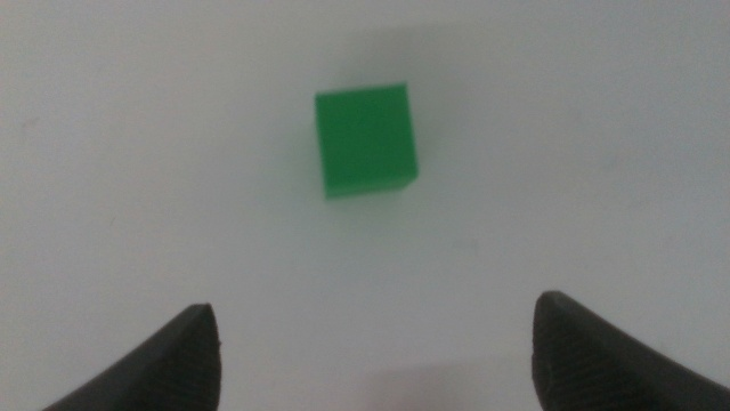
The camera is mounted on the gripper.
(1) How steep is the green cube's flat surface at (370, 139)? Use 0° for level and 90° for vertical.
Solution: 9°.
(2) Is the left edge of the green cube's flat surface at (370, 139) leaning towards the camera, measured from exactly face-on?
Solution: Yes.
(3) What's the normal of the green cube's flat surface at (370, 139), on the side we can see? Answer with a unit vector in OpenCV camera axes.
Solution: [0.16, 0.02, -0.99]
